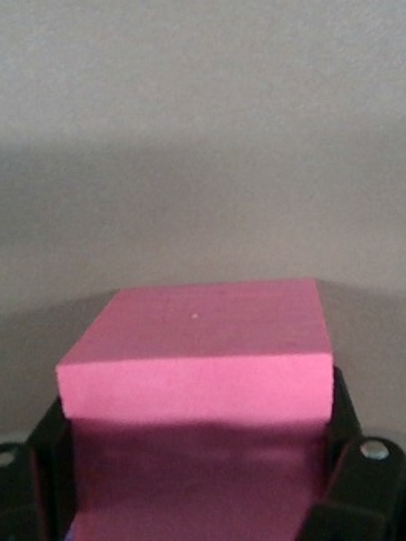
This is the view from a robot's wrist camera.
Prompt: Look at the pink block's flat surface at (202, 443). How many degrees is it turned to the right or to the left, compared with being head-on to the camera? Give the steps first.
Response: Normal (right, down, forward): x=-0.12, y=0.28, z=-0.95
Result: 8 degrees left

